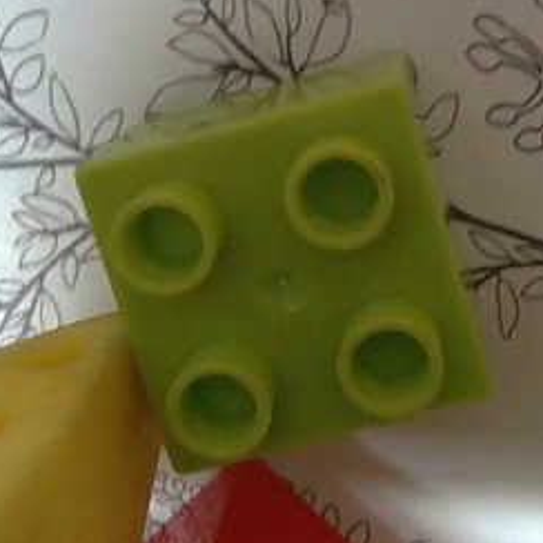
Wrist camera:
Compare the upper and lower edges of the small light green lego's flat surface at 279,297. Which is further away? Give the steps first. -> Normal (right, down, forward): x=-0.11, y=0.43, z=-0.89
Result: lower
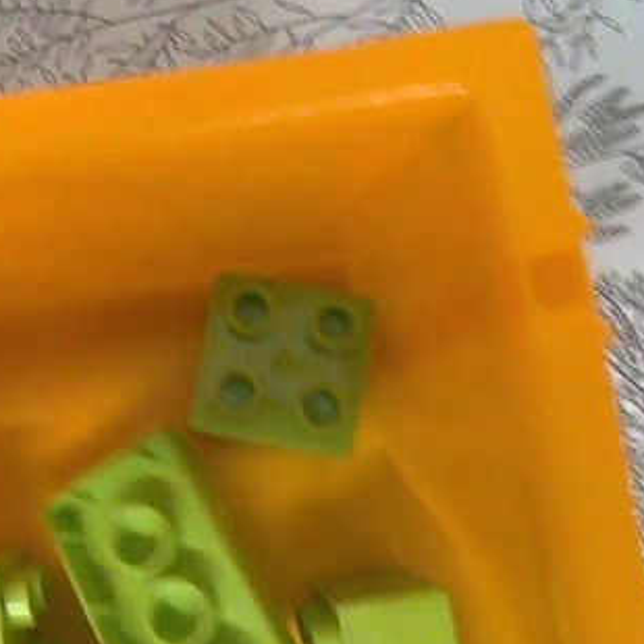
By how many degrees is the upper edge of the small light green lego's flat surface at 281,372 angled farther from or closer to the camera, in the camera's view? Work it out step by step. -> Normal (right, down, forward): x=0.16, y=-0.19, z=-0.97
Result: farther by 8°
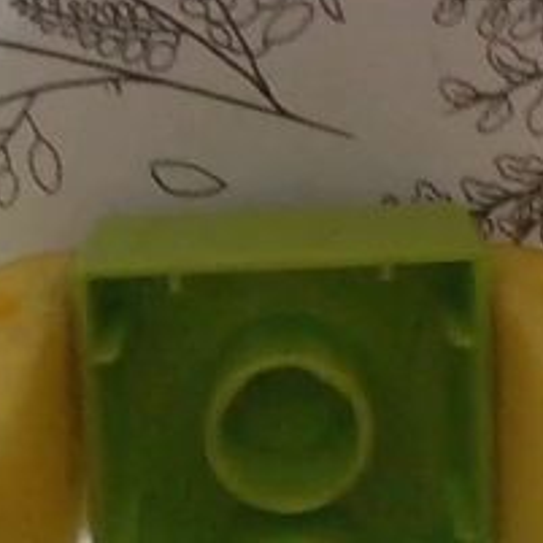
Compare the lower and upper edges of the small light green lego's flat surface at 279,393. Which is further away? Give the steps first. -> Normal (right, down, forward): x=0.02, y=0.33, z=-0.94
Result: lower
